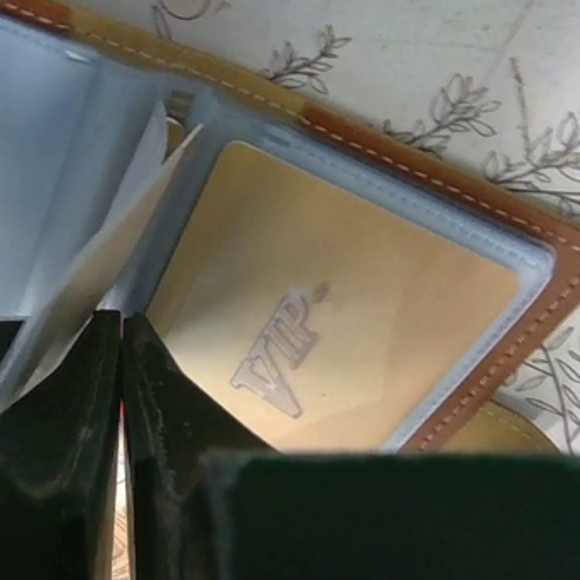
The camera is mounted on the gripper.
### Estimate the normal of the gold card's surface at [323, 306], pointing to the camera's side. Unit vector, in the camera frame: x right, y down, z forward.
(-0.13, 0.55, -0.82)

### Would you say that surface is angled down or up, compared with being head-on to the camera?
down

